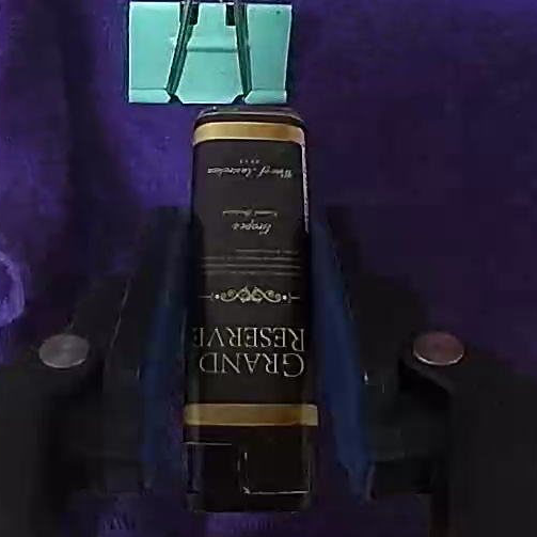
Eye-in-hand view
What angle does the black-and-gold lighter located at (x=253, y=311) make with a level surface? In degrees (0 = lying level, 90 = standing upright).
2 degrees
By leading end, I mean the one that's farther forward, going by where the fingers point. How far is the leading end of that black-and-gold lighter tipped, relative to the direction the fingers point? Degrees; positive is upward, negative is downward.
42
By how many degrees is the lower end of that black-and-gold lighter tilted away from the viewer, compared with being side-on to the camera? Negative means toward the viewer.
-11
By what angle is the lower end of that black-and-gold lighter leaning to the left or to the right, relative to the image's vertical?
0 degrees
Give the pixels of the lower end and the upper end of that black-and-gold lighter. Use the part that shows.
(x=252, y=512) and (x=253, y=108)
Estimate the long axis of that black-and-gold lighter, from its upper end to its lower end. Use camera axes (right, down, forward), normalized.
[0.01, 0.97, -0.24]
